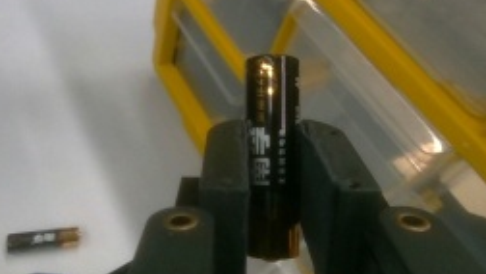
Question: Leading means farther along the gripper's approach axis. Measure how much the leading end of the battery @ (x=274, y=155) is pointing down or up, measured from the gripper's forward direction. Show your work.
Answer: Ends: upper (x=269, y=54); lower (x=278, y=259)
Axis, lower to upper (right, down, forward): x=-0.04, y=-1.00, z=0.04
Fingers: x=-0.03, y=-0.33, z=0.94
Result: Up by 68 deg.

